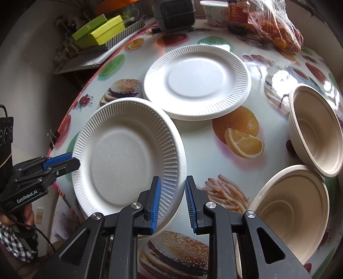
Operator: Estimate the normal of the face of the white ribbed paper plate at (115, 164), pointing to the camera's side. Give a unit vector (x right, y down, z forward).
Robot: x=-0.25, y=-0.26, z=-0.93
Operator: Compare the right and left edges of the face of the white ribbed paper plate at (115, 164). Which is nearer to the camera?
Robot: the right edge
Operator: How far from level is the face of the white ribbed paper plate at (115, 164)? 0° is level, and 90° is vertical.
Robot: 7°
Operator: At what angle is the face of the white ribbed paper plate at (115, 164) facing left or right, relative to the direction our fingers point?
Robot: 17° left
